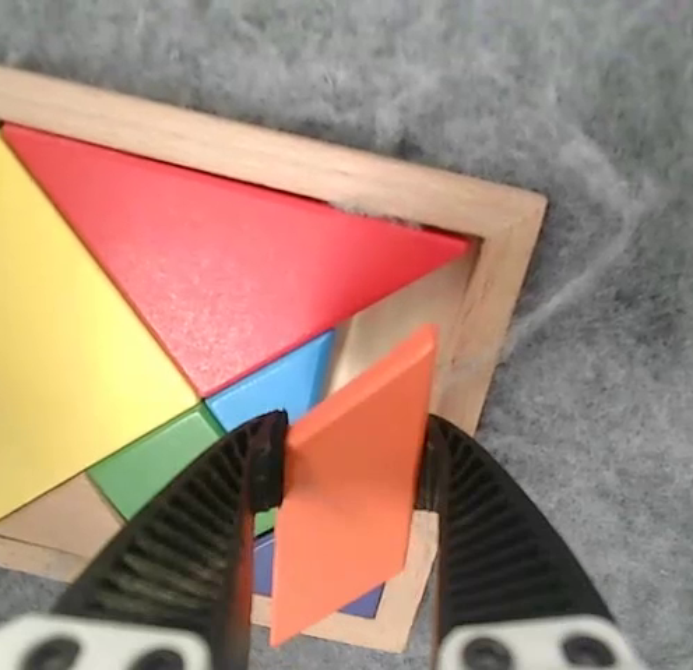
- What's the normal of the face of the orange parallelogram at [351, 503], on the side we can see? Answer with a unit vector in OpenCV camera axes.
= (0.06, 0.48, -0.87)
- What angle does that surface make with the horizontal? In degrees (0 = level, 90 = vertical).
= 13°.
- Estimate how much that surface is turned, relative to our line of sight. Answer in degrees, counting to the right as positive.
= 5
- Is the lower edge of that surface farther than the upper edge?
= Yep.
